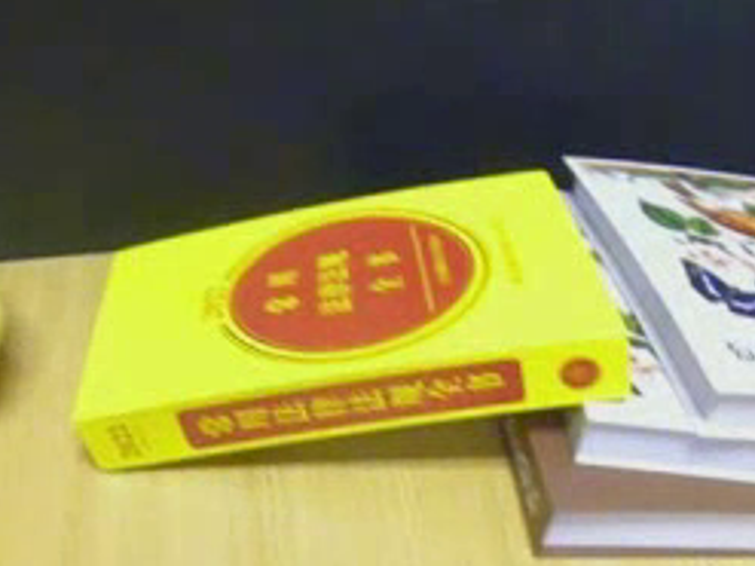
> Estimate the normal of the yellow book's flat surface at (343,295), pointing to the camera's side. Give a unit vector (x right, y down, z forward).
[-0.22, -0.81, -0.55]
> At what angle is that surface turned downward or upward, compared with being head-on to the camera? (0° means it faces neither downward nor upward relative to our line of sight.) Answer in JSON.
{"direction": "up", "degrees": 55}
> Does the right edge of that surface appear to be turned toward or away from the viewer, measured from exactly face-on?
Toward
